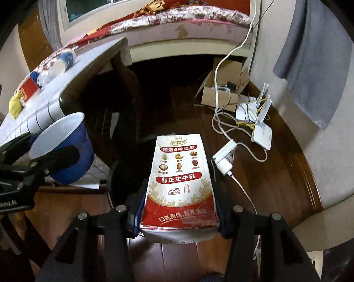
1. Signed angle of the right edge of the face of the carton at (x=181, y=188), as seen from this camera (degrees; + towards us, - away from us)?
5
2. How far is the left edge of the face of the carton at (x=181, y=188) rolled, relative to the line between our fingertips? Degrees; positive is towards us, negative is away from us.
-5
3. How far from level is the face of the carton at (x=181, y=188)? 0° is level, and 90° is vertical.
19 degrees.
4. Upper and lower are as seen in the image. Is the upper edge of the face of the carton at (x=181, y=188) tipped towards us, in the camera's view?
Nope.
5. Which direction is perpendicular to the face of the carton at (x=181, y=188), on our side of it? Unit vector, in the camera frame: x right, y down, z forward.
(-0.09, -0.82, -0.56)
